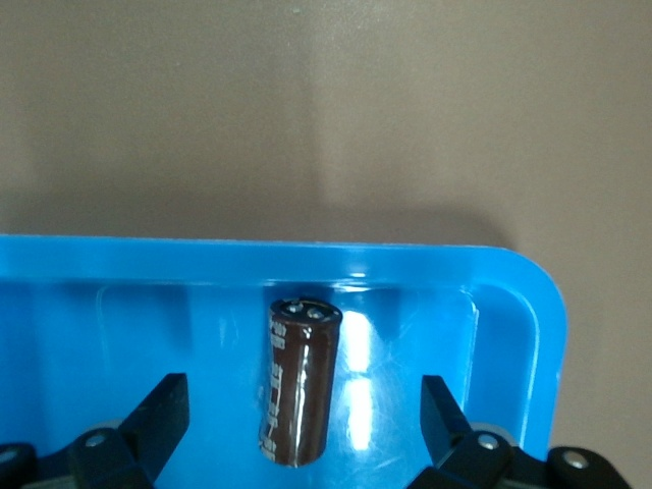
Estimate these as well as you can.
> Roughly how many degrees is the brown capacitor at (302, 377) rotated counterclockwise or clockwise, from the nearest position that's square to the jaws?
7° clockwise
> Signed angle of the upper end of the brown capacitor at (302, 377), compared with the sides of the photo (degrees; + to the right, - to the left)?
5
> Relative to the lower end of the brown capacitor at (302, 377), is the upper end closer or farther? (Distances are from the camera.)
closer
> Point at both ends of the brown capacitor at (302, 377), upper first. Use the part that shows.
(310, 298) and (294, 467)
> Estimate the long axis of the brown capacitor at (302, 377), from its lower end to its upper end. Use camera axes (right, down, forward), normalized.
(0.10, -0.99, -0.14)
